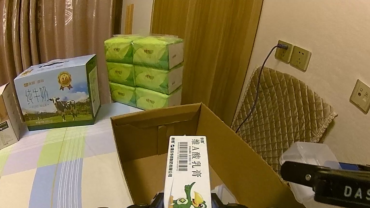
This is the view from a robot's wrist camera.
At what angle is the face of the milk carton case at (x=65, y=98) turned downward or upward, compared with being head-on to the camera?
Down by 26 deg.
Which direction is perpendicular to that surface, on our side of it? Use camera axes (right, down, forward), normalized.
[0.21, 0.44, -0.87]
